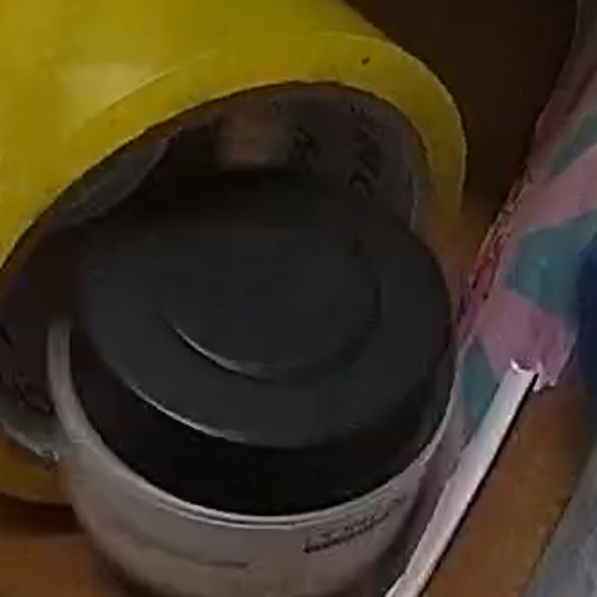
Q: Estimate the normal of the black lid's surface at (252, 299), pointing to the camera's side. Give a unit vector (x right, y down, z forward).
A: x=0.11, y=-0.47, z=-0.87
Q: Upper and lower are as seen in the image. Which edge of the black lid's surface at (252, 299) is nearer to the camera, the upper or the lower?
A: Lower.
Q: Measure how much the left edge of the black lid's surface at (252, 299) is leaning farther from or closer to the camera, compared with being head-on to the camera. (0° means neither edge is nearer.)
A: Closer by 5 degrees.
